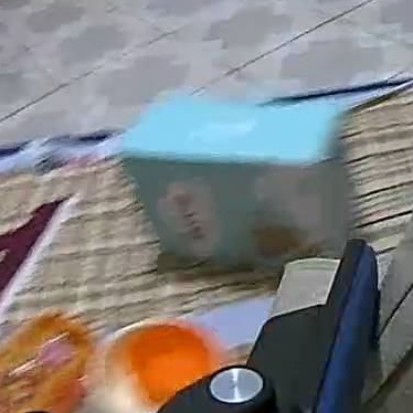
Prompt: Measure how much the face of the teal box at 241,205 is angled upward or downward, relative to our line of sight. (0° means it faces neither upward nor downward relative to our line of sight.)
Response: 42 degrees down.

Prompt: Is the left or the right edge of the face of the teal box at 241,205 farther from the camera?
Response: Left.

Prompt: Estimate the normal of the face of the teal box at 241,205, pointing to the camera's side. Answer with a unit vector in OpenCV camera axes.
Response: (-0.38, 0.62, -0.68)

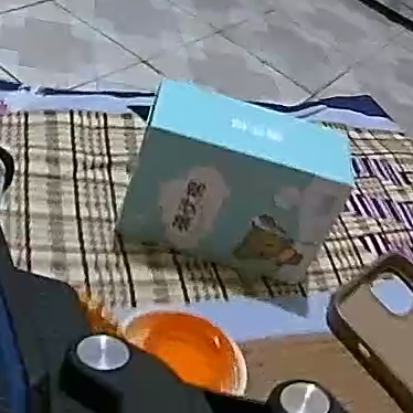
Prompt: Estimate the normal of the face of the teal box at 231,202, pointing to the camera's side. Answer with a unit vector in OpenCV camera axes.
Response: (-0.06, 0.59, -0.81)

